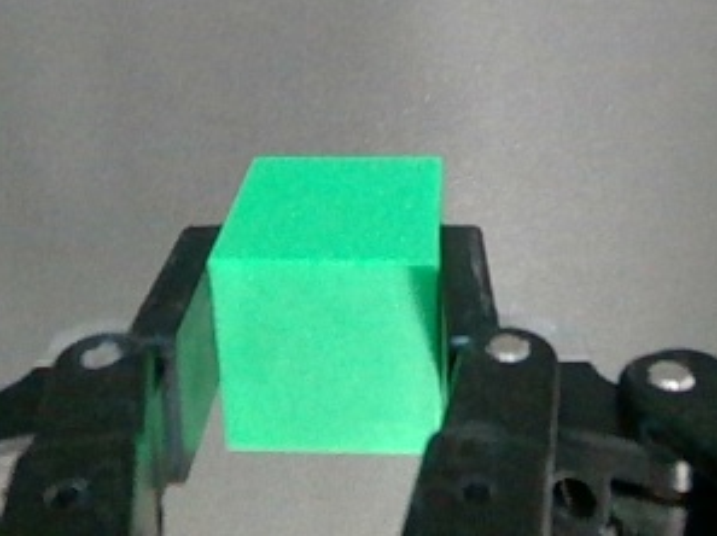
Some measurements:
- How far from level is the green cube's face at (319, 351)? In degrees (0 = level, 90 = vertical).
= 7 degrees.
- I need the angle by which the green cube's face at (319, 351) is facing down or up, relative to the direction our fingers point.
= Down by 6 degrees.
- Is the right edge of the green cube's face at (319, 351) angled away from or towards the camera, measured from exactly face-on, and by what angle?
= Towards by 10 degrees.
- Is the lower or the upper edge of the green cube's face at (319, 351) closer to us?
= Upper.
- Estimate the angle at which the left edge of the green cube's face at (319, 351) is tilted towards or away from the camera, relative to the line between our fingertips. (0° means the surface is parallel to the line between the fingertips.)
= Away by 4 degrees.
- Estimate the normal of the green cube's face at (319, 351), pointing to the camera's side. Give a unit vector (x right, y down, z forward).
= (-0.11, 0.49, -0.87)
